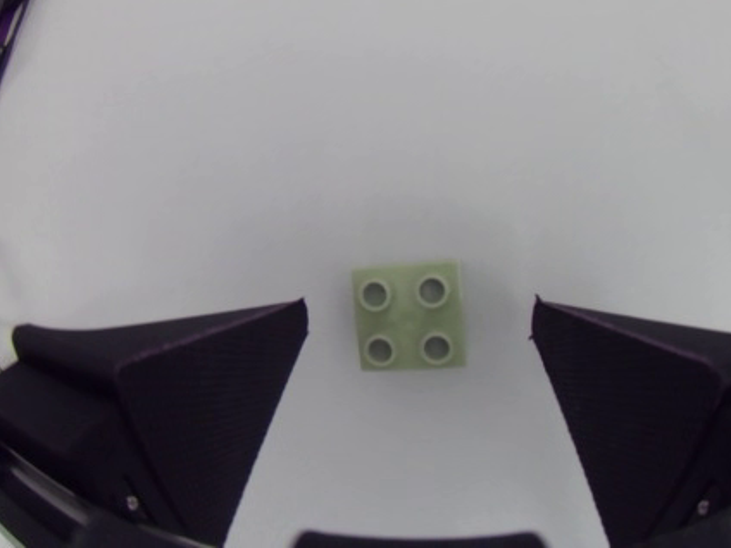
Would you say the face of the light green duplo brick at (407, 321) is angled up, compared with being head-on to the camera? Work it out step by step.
Normal (right, down, forward): (-0.28, 0.13, -0.95)
Result: No.
